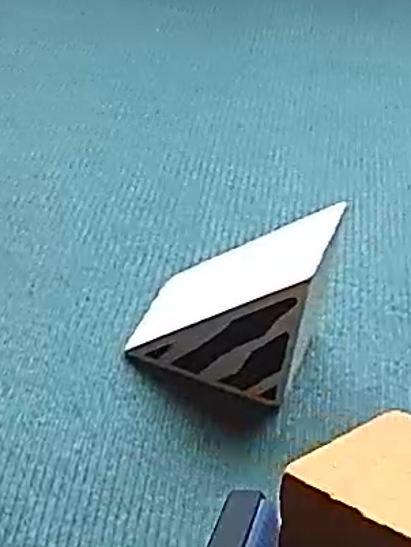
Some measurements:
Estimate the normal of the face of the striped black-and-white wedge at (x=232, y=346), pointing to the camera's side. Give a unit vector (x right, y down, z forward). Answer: [-0.38, 0.58, -0.72]
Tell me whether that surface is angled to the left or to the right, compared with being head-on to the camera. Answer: To the left
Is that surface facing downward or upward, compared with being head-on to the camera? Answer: Downward
